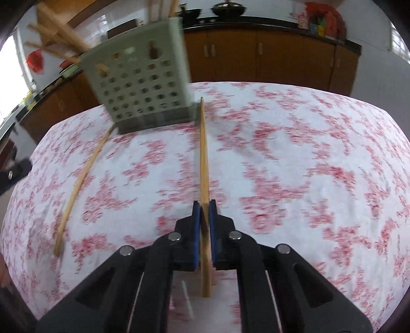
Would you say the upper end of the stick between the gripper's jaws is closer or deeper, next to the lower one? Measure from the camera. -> deeper
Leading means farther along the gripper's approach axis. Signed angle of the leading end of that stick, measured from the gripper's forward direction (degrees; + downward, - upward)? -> -37
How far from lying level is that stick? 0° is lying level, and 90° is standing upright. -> 0 degrees
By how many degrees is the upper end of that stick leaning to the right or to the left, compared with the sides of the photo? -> left by 2 degrees
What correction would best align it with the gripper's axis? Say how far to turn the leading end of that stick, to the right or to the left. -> turn it right by 2 degrees
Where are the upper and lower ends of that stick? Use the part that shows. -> x=202, y=97 and x=207, y=297
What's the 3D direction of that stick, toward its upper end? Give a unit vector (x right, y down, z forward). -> x=-0.02, y=-0.78, z=0.63
